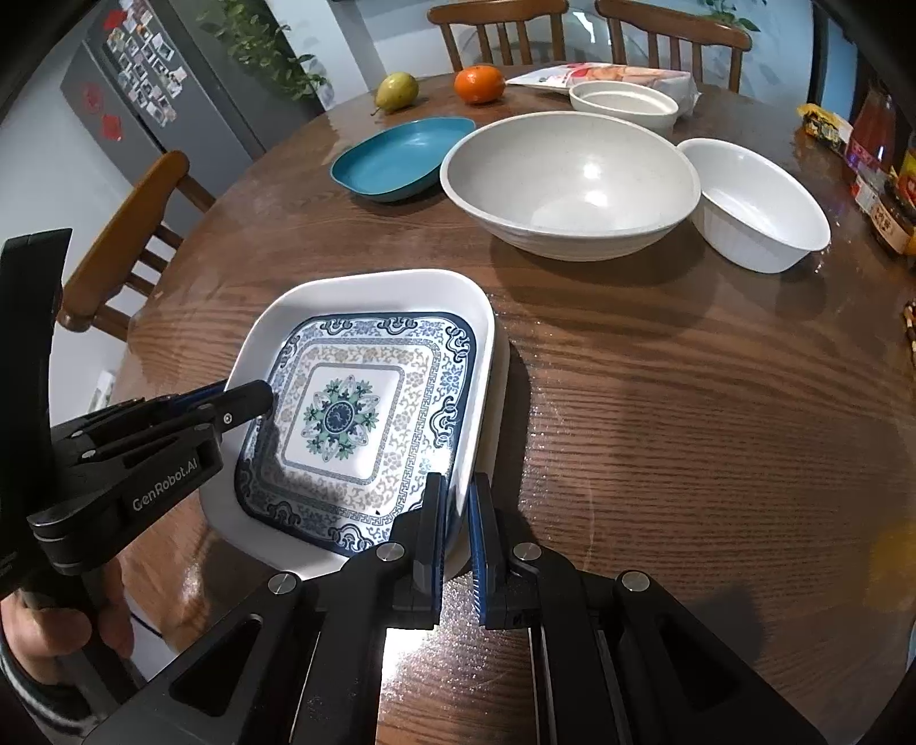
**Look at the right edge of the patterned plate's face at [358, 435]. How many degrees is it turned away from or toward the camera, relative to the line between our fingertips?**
14 degrees toward.

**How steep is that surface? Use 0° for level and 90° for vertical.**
1 degree.

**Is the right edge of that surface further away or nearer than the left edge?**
Nearer.

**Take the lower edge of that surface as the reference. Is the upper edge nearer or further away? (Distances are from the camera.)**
Further away.

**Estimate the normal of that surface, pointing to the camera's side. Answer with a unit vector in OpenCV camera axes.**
[-0.24, -0.46, -0.86]

